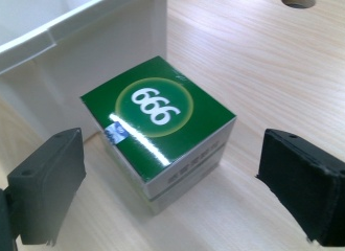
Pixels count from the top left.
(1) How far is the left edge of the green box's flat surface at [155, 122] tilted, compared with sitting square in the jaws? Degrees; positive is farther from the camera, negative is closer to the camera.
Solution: 6
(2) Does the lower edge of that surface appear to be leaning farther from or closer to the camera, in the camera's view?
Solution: Closer.
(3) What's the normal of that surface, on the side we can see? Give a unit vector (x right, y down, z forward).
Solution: (-0.01, -0.57, -0.82)
